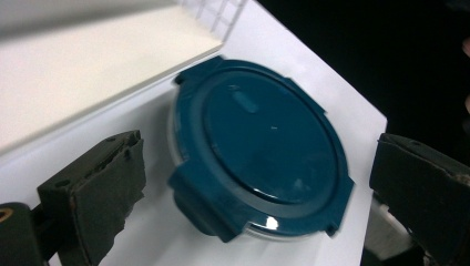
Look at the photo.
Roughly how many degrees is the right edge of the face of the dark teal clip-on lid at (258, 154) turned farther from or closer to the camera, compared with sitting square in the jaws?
25° farther from the camera

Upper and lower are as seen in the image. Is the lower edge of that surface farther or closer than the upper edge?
closer

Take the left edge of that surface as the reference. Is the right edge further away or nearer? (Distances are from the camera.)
further away

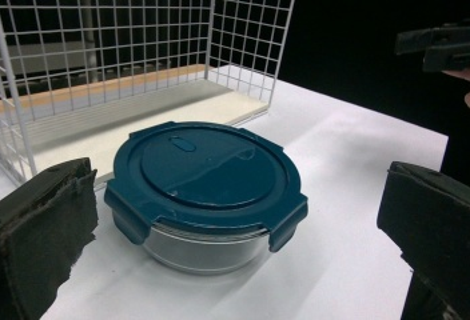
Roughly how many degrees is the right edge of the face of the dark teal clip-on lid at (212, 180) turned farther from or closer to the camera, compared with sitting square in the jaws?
8° farther from the camera

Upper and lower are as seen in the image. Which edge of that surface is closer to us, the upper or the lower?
the lower edge

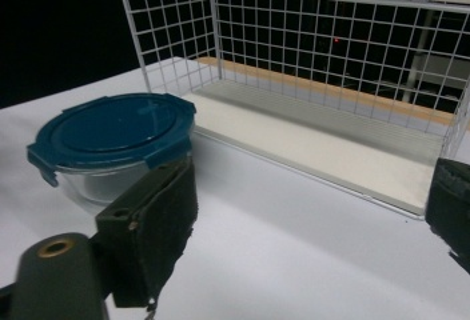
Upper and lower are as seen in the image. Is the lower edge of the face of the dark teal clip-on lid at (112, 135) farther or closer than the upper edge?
closer

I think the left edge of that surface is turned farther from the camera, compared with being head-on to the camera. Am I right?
yes

